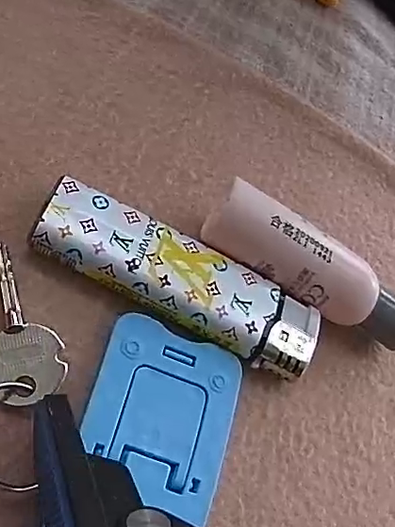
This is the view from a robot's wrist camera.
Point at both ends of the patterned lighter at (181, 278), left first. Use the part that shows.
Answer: (45, 205) and (314, 354)
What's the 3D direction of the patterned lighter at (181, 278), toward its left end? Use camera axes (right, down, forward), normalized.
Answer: [-0.86, -0.47, -0.18]
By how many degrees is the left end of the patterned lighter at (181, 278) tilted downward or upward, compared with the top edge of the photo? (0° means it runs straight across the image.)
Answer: 29 deg up
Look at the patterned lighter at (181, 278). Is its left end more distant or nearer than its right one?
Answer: Nearer
